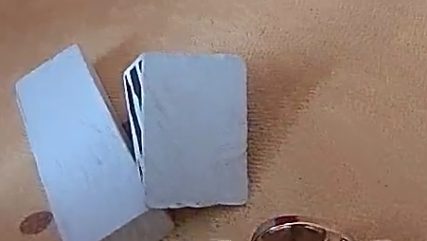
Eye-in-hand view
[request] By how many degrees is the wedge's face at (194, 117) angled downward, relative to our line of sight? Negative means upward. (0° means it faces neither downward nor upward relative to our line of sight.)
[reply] -5
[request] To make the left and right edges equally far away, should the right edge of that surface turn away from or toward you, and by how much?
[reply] Turn it toward me by 12°
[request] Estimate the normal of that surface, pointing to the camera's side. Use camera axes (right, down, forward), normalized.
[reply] x=0.24, y=-0.07, z=-0.97
